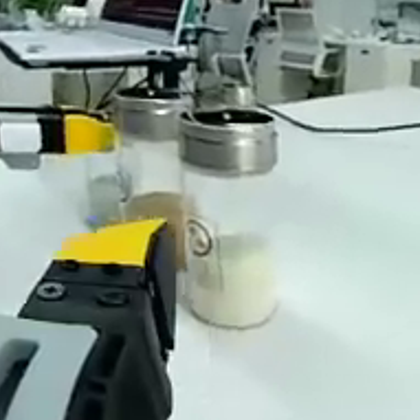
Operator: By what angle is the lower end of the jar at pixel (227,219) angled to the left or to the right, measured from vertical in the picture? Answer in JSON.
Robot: {"direction": "right", "degrees": 1}
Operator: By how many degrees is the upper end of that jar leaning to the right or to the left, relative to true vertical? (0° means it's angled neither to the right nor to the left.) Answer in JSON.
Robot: {"direction": "right", "degrees": 1}
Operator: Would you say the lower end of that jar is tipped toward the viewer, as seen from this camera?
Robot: No.
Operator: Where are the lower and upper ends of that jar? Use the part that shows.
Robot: (233,328) and (228,108)
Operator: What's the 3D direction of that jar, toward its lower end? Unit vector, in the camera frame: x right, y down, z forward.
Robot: x=0.00, y=0.90, z=0.43
